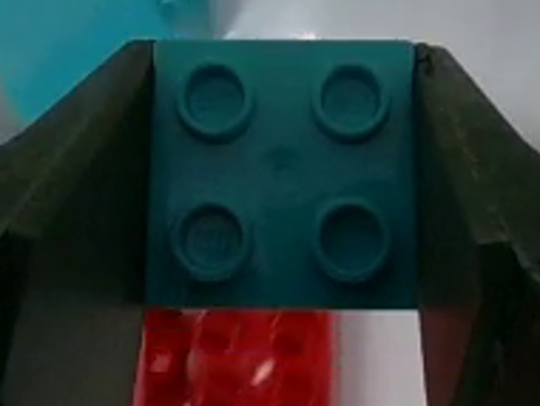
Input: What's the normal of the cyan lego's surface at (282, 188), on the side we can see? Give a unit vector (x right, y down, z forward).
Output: x=-0.10, y=-0.03, z=-0.99
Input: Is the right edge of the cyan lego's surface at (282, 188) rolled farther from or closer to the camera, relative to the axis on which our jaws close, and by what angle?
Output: 2° closer to the camera
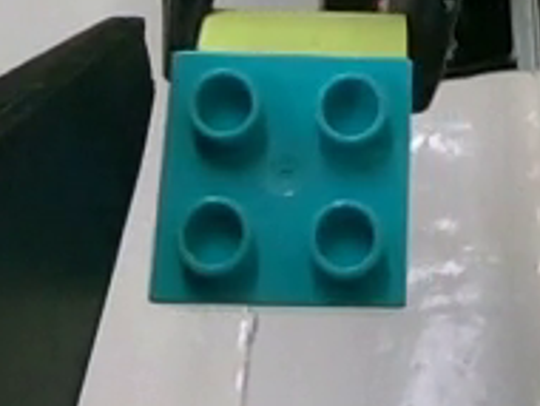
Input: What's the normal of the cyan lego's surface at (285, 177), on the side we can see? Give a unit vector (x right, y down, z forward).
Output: x=-0.05, y=-0.21, z=-0.98
